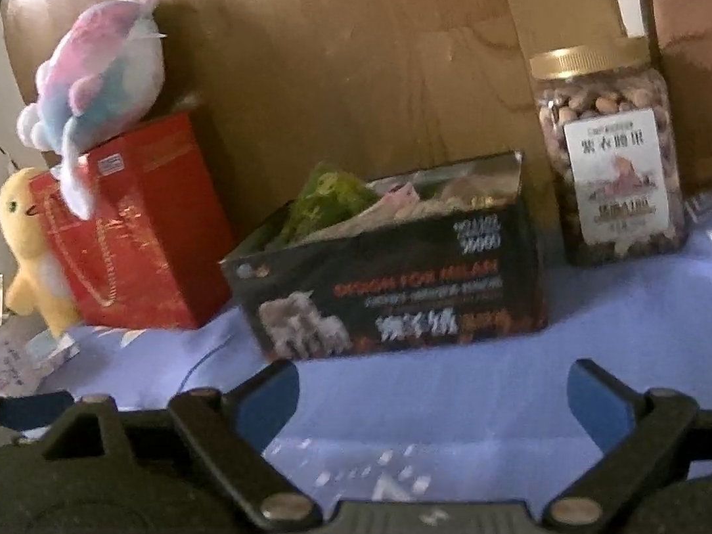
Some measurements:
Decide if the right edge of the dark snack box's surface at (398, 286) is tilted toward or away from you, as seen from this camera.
Toward
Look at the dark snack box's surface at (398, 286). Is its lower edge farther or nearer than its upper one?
Farther
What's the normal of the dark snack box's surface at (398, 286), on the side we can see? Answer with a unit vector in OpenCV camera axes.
x=-0.32, y=0.43, z=-0.84
